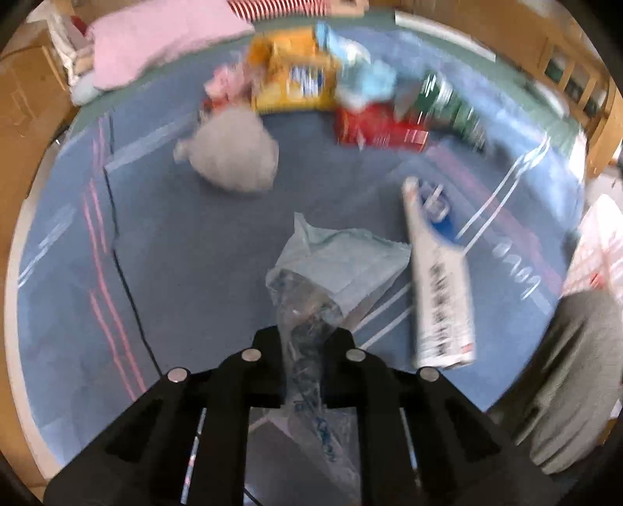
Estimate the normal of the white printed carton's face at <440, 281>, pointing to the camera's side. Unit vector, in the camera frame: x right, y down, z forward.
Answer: x=0.04, y=-0.42, z=-0.91
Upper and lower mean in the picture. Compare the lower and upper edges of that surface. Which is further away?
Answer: upper
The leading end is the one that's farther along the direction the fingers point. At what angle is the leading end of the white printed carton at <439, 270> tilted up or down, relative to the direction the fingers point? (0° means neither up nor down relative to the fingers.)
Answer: up by 49°
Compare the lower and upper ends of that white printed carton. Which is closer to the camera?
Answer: lower
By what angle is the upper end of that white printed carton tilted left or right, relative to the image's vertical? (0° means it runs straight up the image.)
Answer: left by 7°
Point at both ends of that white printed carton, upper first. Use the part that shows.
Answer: <419, 175> and <444, 368>
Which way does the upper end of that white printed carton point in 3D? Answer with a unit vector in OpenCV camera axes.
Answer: x=0.07, y=-0.91, z=0.42
